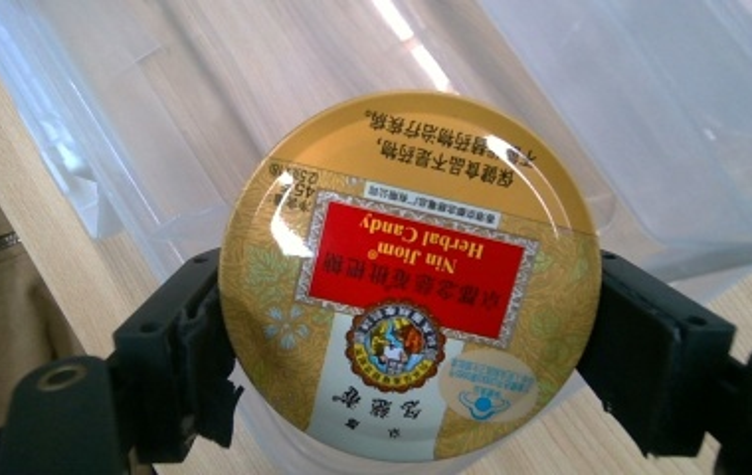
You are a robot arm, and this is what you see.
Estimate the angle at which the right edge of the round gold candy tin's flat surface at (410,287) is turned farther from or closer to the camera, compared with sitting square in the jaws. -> 2 degrees closer.
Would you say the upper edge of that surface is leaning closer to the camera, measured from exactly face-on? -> Yes.
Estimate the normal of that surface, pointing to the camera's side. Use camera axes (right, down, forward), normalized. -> [0.01, 0.13, -0.99]
